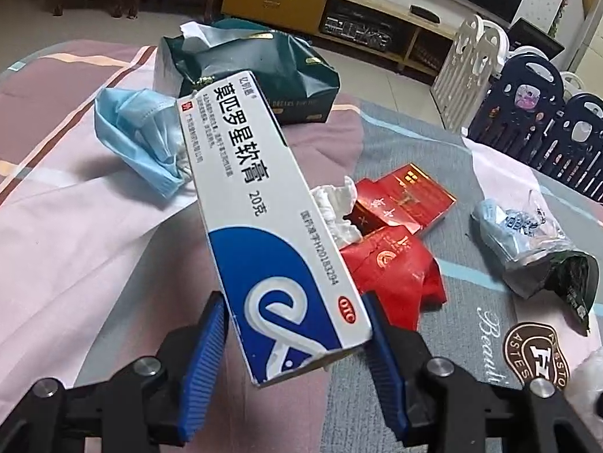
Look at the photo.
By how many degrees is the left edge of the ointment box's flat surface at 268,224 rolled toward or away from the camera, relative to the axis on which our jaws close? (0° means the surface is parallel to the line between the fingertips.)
away by 10°

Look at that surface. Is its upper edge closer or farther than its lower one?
farther

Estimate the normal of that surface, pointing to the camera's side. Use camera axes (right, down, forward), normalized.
x=-0.14, y=-0.42, z=-0.90

